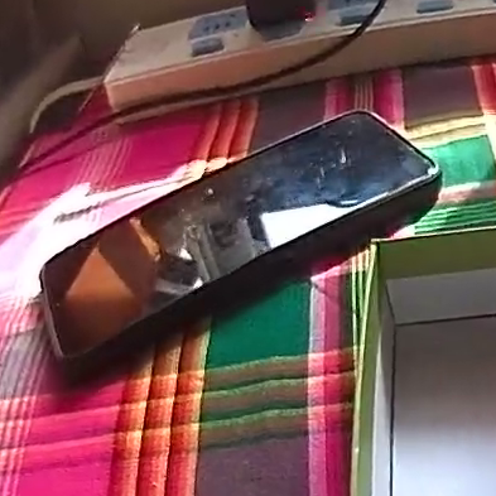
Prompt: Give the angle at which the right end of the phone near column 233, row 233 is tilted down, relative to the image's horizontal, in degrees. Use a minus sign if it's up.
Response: -26

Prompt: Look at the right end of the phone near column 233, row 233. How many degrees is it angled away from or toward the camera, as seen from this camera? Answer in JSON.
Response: {"direction": "away", "degrees": 7}

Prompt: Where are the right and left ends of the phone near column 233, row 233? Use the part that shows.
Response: column 429, row 144 and column 45, row 334

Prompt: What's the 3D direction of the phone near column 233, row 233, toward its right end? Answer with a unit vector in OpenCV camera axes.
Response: [0.90, -0.42, 0.13]

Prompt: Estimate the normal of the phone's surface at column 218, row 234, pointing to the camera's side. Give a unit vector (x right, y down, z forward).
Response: [-0.28, -0.76, -0.58]

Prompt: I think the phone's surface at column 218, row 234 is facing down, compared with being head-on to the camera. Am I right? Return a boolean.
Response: false

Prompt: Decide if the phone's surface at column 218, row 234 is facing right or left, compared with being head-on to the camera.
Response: left

